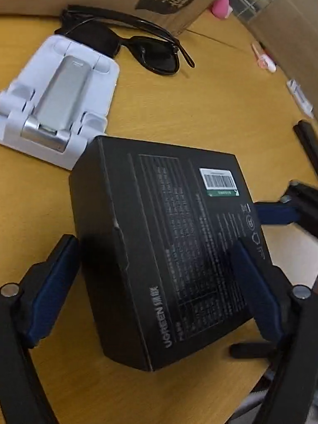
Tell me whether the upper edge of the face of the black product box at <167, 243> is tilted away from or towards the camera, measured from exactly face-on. away
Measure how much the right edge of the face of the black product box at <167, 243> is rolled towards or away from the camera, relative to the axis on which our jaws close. 32° away
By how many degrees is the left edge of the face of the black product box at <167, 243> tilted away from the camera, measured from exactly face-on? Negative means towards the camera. -36
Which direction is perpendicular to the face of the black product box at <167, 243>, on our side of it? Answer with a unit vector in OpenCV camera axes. [0.56, -0.28, -0.78]
